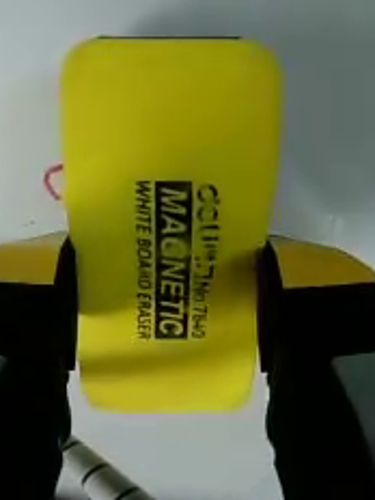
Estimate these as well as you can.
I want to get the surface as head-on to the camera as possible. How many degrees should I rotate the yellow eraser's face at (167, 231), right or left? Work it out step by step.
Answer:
Normal (right, down, forward): x=0.04, y=0.44, z=-0.90
Result: 0°
